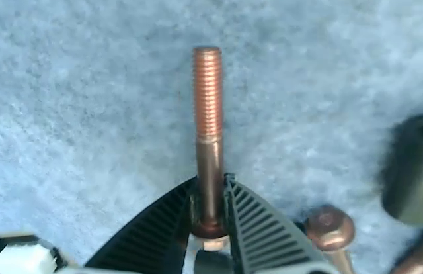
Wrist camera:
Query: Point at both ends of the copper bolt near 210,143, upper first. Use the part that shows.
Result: 206,47 and 213,238
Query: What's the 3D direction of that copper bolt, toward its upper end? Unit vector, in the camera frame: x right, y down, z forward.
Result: x=-0.03, y=-0.91, z=-0.41
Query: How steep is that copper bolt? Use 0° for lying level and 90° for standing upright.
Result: 10 deg.
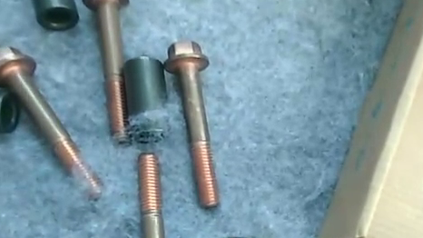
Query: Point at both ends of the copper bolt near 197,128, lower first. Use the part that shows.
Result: 210,207 and 183,41
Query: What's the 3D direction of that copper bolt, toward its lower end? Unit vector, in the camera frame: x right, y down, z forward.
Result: x=0.14, y=0.96, z=-0.26
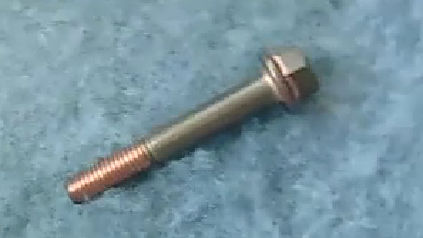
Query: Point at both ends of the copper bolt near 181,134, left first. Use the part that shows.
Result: 68,193 and 311,65
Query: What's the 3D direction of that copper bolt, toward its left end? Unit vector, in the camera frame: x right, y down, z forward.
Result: x=-0.88, y=0.47, z=0.08
